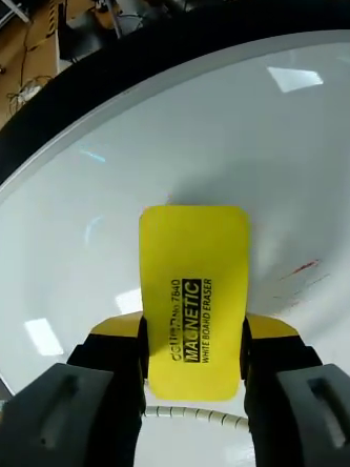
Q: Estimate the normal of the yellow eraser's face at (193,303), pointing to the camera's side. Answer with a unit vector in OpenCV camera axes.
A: (-0.10, 0.03, -0.99)
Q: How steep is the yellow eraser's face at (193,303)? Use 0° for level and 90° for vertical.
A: 6 degrees
